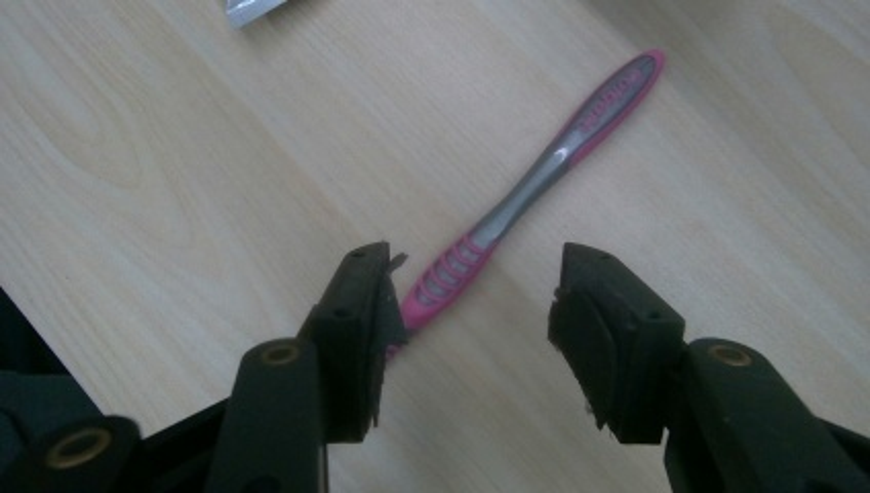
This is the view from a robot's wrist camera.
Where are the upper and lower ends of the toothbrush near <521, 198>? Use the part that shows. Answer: <660, 51> and <403, 323>
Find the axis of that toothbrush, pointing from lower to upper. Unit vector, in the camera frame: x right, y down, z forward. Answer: [0.69, -0.73, 0.01]
